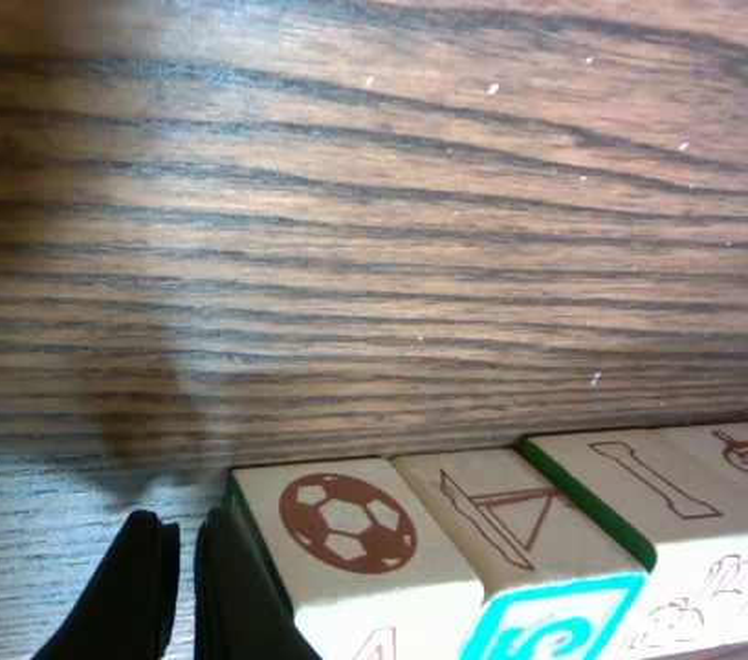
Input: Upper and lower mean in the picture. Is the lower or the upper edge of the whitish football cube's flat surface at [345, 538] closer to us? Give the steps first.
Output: Normal (right, down, forward): [0.19, -0.91, -0.38]
Result: The lower edge.
